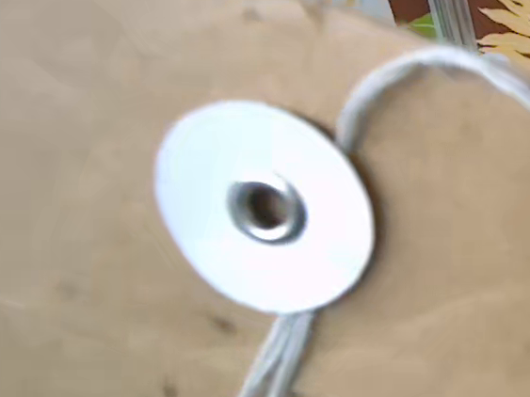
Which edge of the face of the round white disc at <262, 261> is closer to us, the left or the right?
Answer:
the right edge
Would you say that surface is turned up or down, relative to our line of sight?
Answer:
down
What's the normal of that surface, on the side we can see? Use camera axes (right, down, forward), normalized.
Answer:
[-0.55, 0.38, -0.74]
